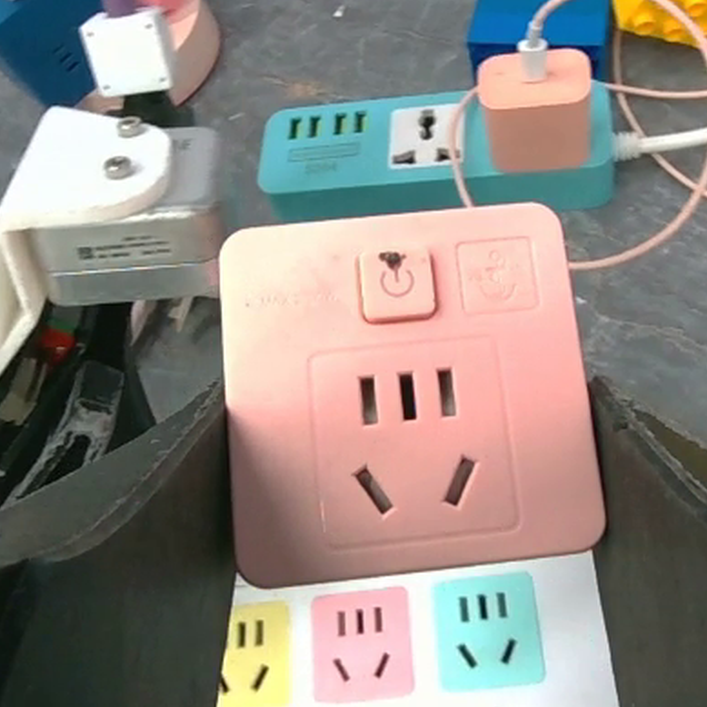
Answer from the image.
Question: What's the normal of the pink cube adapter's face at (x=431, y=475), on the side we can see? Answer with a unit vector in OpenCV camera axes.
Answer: [-0.05, -0.10, -0.99]

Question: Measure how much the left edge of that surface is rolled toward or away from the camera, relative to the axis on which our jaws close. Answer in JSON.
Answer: {"direction": "toward", "degrees": 3}

